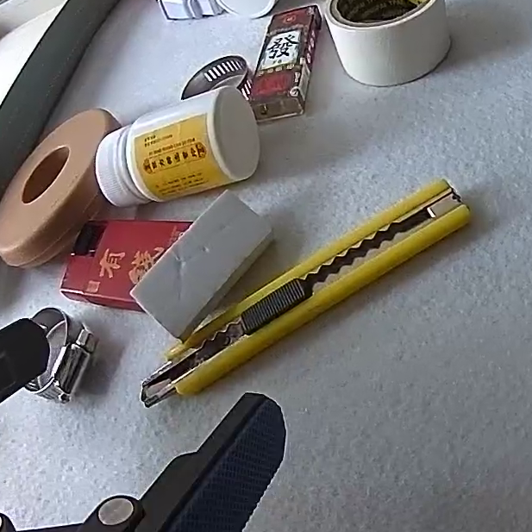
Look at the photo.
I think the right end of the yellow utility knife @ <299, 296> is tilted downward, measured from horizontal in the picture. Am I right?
no
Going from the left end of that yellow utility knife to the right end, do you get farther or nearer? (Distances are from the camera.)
nearer
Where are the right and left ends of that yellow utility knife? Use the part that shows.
<462, 194> and <141, 401>
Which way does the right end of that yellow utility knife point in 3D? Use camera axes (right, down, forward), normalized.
[0.84, -0.52, -0.16]
